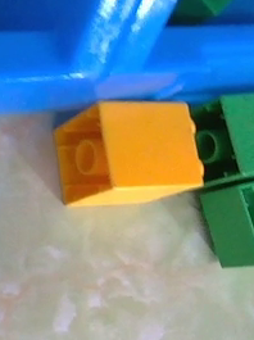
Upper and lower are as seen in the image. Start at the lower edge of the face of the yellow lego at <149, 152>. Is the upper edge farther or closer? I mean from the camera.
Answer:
Farther
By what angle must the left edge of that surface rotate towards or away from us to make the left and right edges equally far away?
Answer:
Turn it away from us by 40°
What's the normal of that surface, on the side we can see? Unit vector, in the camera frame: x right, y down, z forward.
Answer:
(0.59, -0.24, -0.77)
